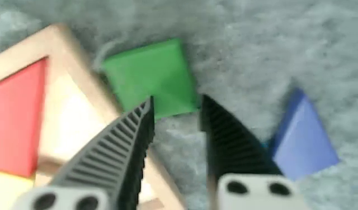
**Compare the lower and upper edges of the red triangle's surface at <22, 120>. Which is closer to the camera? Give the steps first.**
Normal (right, down, forward): x=-0.02, y=0.48, z=-0.88
Result: Upper.

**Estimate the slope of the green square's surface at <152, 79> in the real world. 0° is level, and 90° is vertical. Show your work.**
Normal (right, down, forward): x=-0.07, y=0.52, z=-0.85
Up: x=0.00, y=0.49, z=-0.87
Result: 4°.

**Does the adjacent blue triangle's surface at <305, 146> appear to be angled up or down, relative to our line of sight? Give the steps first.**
Normal (right, down, forward): x=-0.03, y=0.48, z=-0.88
Result: Down.

